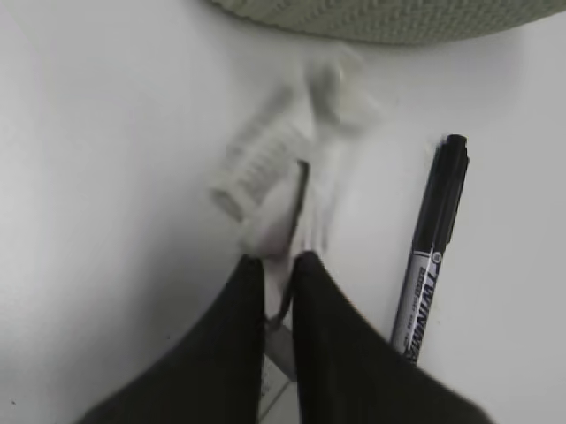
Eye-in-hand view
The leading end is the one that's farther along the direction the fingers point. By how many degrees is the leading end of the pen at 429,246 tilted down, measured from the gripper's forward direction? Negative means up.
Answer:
-54
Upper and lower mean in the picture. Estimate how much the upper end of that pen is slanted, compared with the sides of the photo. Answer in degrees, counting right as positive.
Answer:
14
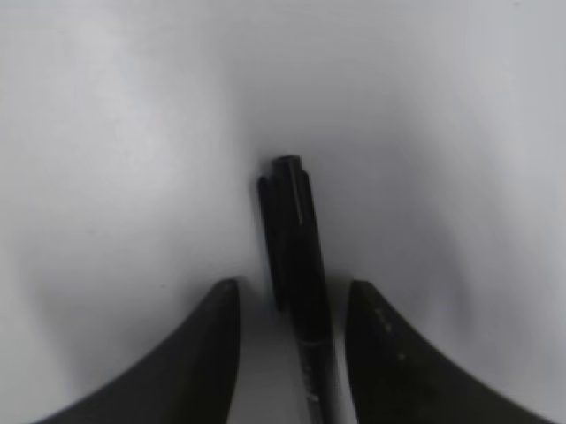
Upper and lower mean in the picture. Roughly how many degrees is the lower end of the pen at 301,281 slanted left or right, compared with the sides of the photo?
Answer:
10 degrees right
